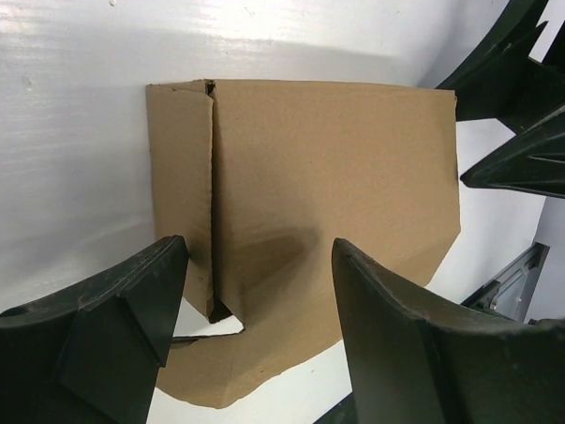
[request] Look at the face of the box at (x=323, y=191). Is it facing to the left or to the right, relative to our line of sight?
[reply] to the right
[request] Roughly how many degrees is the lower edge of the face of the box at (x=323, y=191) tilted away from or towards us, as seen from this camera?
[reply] away from us by 7°
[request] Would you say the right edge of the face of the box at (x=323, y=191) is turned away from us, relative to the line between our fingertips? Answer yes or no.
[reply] yes
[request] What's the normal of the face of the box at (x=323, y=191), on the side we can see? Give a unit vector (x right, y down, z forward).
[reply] x=0.66, y=0.12, z=-0.74
